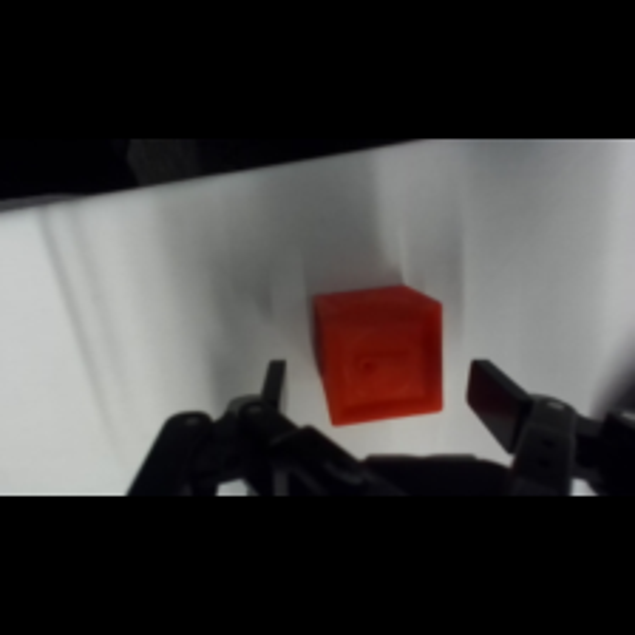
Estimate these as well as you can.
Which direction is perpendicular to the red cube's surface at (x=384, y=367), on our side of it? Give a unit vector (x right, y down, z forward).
[0.01, 0.24, -0.97]

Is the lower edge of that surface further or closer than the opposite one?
Further.

